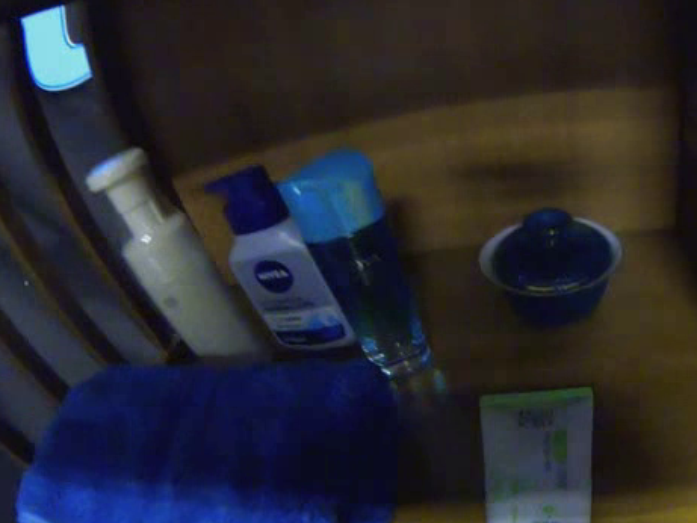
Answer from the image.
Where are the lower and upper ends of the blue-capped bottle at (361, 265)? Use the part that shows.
(409, 373) and (320, 156)
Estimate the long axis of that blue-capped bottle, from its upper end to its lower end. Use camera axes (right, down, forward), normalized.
[0.32, 0.82, 0.48]
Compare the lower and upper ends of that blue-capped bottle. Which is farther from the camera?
lower
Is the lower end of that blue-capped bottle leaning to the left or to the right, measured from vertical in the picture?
right
